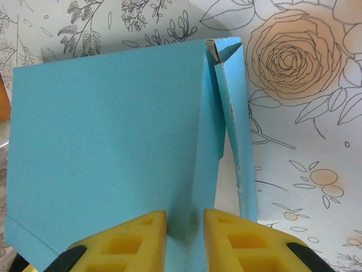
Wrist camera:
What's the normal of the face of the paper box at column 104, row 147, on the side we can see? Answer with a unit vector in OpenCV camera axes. (-0.57, 0.06, -0.82)
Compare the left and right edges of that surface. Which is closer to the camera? the right edge
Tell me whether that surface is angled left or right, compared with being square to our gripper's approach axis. left
